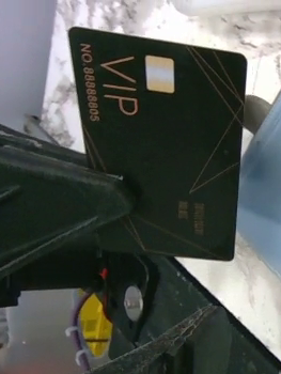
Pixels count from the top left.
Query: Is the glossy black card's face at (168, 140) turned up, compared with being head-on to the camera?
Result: Nope.
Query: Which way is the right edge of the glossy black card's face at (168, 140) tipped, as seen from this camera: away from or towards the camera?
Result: Towards the camera.
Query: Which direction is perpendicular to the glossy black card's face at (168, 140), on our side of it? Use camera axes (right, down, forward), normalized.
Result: (-0.23, 0.49, -0.84)
